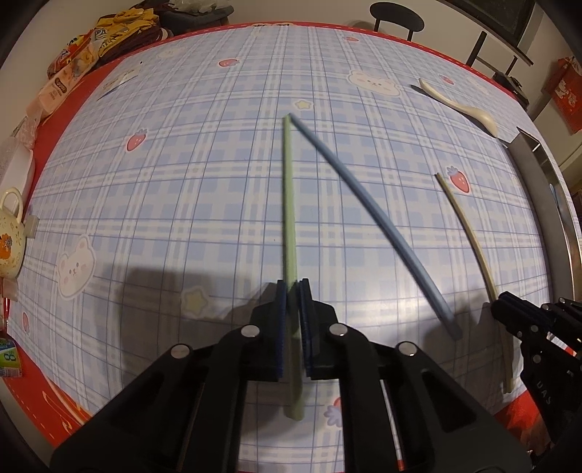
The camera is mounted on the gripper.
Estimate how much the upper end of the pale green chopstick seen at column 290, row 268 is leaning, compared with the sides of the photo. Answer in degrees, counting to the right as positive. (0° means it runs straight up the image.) -2
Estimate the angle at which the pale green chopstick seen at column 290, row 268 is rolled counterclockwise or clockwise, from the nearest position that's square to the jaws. CCW by 3 degrees.
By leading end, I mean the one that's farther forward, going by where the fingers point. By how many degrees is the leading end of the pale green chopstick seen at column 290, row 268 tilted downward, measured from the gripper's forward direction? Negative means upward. -54
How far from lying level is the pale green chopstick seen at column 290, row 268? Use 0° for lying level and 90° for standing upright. 0 degrees.
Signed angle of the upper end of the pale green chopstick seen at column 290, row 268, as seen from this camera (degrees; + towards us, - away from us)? -19
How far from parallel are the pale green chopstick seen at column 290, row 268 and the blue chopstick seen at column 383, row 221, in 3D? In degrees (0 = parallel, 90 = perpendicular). 30 degrees.
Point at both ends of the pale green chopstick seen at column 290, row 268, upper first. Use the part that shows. column 285, row 115 and column 296, row 420
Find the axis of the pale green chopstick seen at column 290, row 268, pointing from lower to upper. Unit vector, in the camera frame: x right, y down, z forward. x=-0.04, y=-0.94, z=0.34
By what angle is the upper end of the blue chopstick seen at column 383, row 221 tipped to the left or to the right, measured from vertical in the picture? Left by 37 degrees.
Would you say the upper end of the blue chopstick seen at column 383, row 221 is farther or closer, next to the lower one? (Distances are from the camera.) Farther.
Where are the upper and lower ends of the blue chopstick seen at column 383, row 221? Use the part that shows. column 289, row 114 and column 458, row 340
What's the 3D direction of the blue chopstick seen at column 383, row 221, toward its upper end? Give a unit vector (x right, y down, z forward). x=-0.53, y=-0.80, z=0.28
